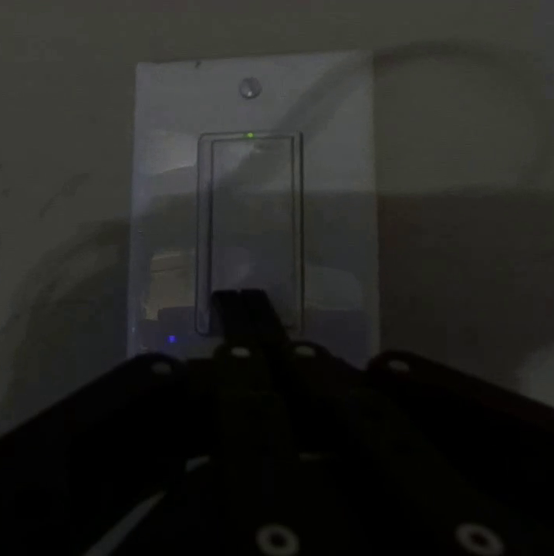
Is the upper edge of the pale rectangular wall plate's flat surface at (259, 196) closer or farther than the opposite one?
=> farther
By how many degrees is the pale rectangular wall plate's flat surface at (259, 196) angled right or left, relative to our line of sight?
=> right by 1°
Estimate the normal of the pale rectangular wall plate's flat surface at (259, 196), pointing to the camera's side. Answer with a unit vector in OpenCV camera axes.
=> (0.05, -0.14, -0.99)
